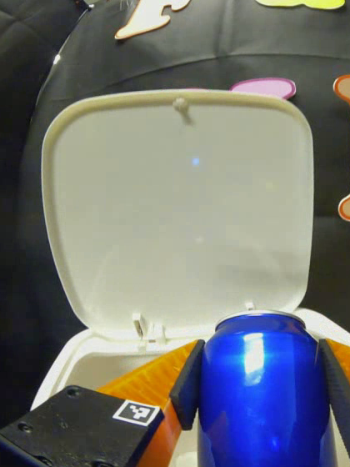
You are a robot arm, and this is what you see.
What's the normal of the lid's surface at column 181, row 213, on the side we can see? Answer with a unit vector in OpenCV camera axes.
x=0.01, y=0.21, z=-0.98
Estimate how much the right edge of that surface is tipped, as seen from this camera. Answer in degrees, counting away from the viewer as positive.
2
